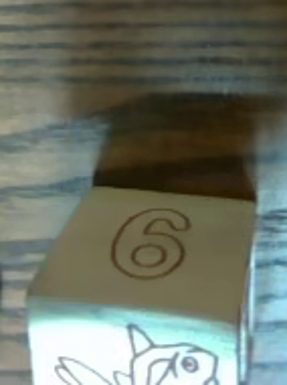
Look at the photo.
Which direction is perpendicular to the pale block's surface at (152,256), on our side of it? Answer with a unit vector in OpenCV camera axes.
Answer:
x=-0.04, y=-0.84, z=-0.55
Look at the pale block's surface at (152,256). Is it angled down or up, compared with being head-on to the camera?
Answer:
Up.
